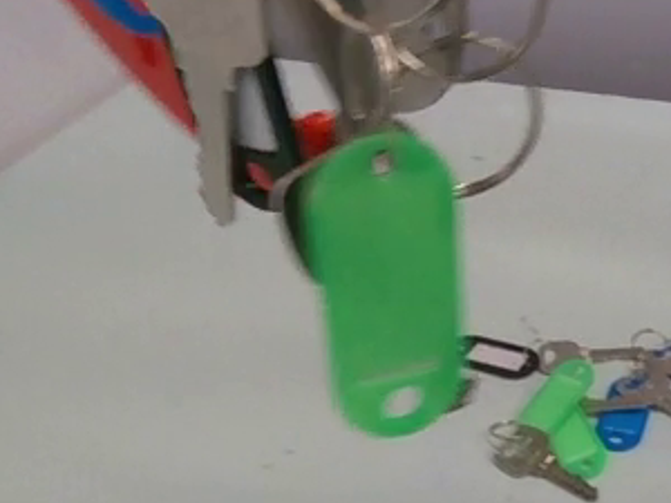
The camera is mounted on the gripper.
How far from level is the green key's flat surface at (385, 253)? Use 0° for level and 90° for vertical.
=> 74°.
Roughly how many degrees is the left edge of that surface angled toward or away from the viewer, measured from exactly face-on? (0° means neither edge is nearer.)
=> Toward the viewer by 15°.
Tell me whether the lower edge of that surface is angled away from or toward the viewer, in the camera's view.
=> Away from the viewer.
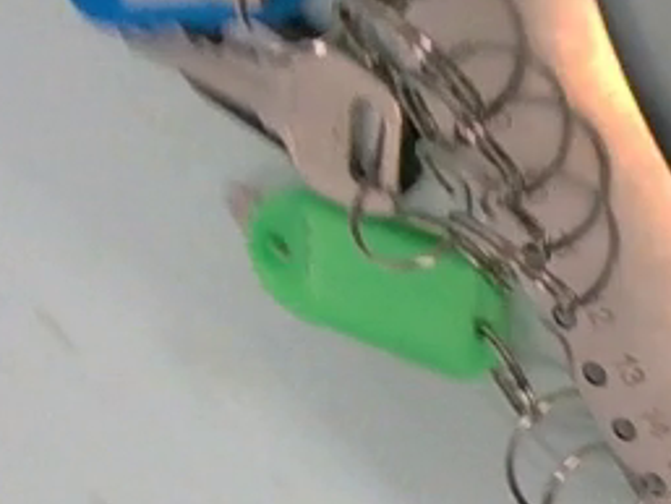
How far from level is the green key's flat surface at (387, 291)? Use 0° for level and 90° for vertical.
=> 6°.
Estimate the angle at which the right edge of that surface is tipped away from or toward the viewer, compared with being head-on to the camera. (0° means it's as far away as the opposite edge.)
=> Toward the viewer by 41°.
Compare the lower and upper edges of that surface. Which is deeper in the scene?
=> The lower edge.
